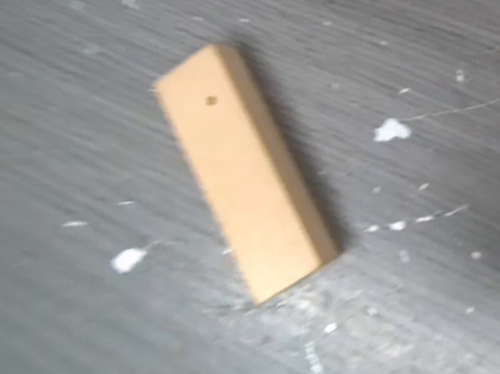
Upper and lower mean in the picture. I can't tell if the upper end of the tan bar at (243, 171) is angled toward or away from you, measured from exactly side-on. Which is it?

Away from me.

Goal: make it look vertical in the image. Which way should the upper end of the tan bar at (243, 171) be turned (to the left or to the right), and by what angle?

Turn it to the right by 24°.

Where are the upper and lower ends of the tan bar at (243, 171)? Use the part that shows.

(189, 53) and (294, 284)

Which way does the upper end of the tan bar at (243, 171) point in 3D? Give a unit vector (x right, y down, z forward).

(-0.41, -0.89, 0.20)

